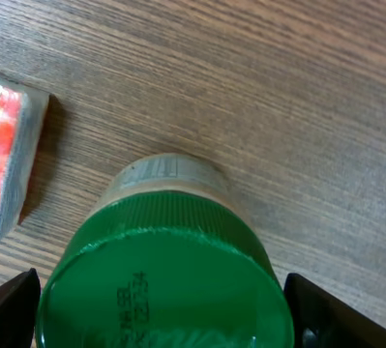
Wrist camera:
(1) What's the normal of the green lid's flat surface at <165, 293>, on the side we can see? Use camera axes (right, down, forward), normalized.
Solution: x=0.08, y=0.24, z=-0.97
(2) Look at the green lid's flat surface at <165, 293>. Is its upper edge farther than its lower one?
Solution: no
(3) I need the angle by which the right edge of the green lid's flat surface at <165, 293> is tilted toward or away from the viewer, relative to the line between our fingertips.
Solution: toward by 1 degree
